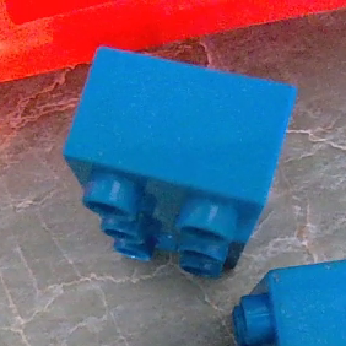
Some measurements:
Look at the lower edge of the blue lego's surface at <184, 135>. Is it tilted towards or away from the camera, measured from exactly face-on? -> towards
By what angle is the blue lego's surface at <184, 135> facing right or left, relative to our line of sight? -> left by 2°
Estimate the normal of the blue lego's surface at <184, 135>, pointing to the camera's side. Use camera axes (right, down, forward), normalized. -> (-0.04, -0.39, -0.92)
